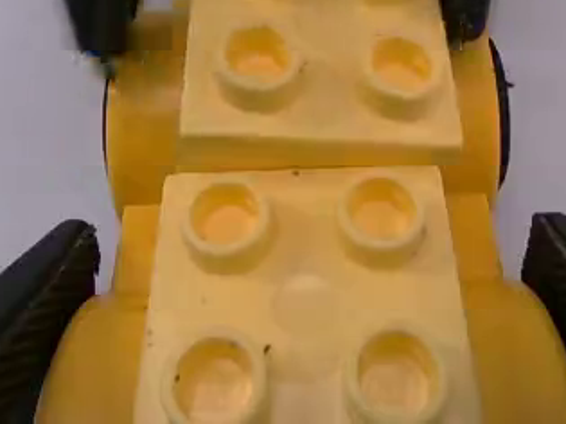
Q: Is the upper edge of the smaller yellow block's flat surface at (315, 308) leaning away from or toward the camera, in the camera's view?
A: Away
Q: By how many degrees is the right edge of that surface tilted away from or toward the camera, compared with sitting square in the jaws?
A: Away by 1°
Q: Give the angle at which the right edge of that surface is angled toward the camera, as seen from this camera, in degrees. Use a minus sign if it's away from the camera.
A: 0
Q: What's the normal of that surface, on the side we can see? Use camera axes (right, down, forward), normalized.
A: [-0.04, -0.48, -0.88]
